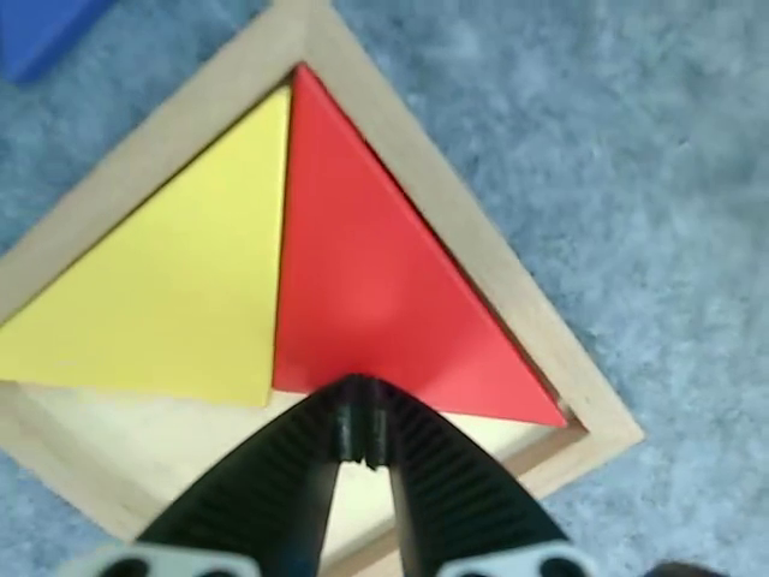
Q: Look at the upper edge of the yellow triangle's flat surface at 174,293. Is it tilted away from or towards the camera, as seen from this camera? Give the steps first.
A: Normal (right, down, forward): (-0.01, 0.37, -0.93)
Result: towards
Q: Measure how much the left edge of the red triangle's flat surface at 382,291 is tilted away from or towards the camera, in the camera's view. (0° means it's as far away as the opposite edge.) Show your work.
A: Normal (right, down, forward): (-0.04, 0.40, -0.91)
Result: away by 3 deg
